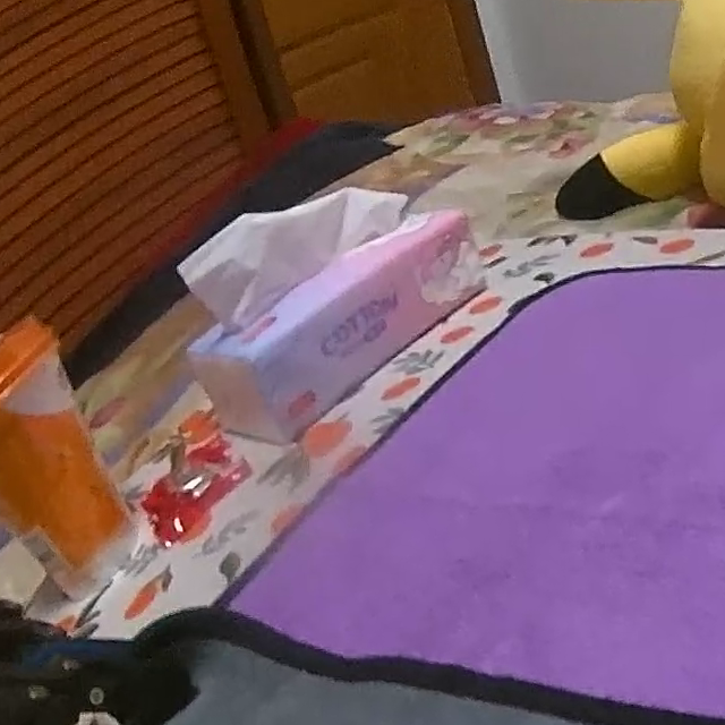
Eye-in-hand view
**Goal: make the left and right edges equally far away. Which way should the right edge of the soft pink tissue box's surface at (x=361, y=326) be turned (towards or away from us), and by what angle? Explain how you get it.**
Normal (right, down, forward): (0.56, 0.10, -0.82)
Result: Turn it towards us by 34 degrees

